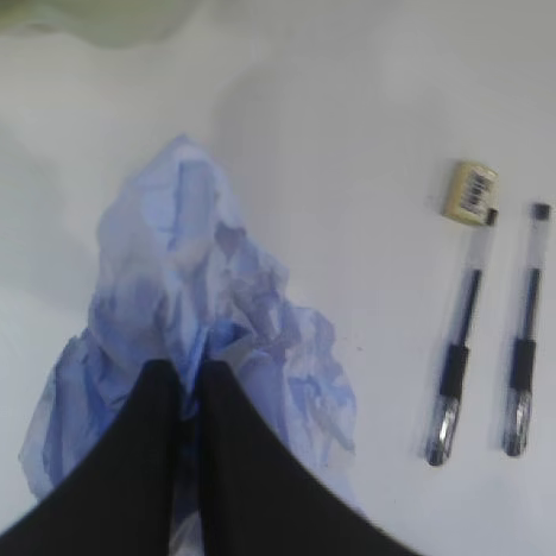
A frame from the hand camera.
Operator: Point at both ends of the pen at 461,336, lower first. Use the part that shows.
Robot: 435,466 and 488,208
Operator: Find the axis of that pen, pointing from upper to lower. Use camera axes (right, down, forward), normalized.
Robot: x=-0.25, y=0.96, z=-0.14
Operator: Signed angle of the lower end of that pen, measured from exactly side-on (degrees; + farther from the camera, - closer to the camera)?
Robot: -7
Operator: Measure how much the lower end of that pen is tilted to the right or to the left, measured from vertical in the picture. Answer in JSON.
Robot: {"direction": "left", "degrees": 12}
